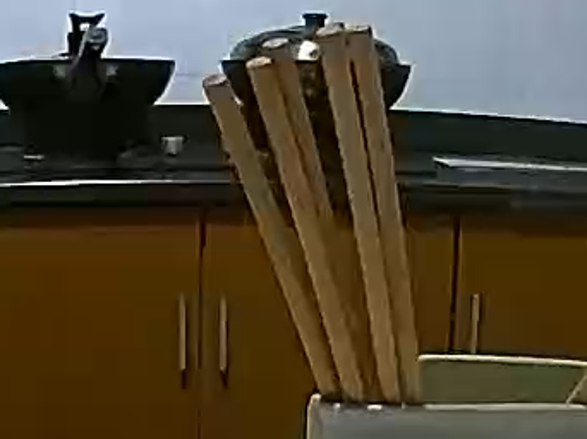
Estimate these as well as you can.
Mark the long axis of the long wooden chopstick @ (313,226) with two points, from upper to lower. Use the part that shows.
(266,53) and (357,401)
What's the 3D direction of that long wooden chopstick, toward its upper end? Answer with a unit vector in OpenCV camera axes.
(-0.22, -0.85, -0.47)
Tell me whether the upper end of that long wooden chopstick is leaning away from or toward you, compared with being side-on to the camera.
Toward.
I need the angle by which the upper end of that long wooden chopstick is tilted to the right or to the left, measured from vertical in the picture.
Left by 15°.
